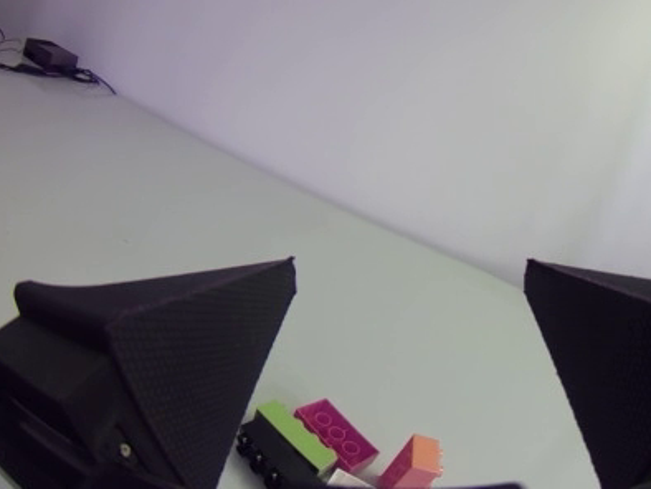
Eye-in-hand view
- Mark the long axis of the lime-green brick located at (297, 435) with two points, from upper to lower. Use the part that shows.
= (265, 401) and (331, 467)
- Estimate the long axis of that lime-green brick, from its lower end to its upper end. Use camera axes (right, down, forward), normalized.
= [-0.65, -0.52, 0.55]
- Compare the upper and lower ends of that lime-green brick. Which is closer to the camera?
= The lower end
